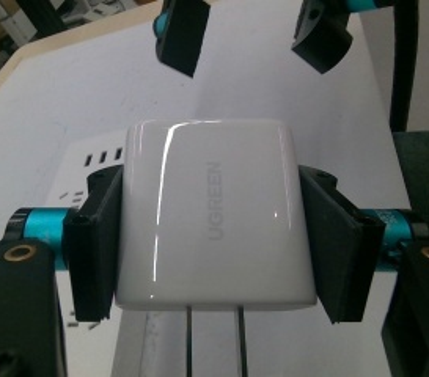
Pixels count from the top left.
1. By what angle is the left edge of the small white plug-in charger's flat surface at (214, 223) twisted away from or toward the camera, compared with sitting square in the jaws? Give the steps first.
Normal (right, down, forward): x=0.04, y=-0.42, z=-0.91
Line between the fingertips: x=0.99, y=0.00, z=0.11
Result: 3 degrees away
